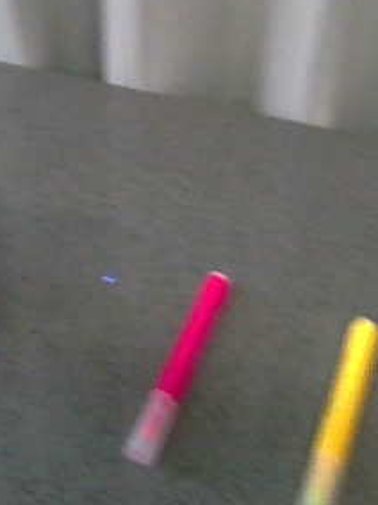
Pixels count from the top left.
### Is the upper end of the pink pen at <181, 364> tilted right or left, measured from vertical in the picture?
right

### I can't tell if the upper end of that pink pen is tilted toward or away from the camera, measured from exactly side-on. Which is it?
away from the camera

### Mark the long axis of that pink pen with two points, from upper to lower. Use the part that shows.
<221, 273> and <138, 463>

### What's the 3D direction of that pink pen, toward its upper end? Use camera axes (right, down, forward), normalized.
x=0.34, y=-0.66, z=0.67

